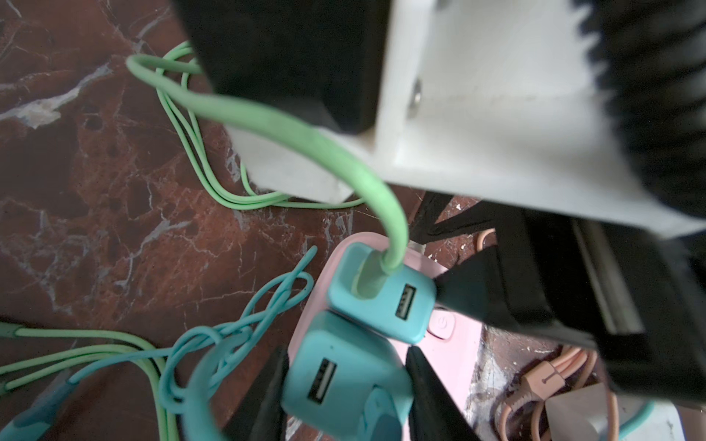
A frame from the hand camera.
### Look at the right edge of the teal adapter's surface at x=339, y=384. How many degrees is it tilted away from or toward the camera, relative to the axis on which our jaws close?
0°.

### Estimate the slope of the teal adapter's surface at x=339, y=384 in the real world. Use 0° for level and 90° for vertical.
8°.

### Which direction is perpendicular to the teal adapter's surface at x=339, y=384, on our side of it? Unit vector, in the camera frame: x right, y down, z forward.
(0.02, -0.19, -0.98)

